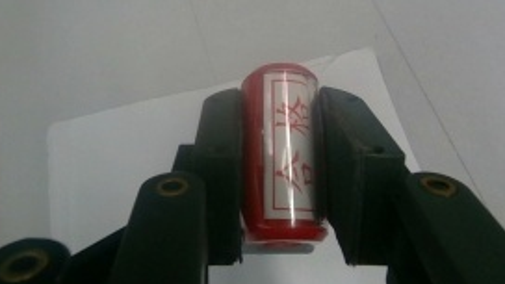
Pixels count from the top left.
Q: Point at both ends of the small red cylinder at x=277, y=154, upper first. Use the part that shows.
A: x=277, y=63 and x=278, y=249
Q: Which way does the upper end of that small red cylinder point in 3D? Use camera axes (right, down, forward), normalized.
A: x=0.02, y=-0.95, z=0.30
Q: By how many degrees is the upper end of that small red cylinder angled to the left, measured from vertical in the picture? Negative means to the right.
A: 0
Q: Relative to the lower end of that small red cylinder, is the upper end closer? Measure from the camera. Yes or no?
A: no
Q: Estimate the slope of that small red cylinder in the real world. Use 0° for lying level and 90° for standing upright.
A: 1 deg
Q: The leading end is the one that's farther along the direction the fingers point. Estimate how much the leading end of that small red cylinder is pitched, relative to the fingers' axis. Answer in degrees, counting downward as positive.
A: -49
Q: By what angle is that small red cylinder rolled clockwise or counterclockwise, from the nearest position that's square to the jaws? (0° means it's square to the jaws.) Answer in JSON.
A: {"direction": "CW", "degrees": 2}
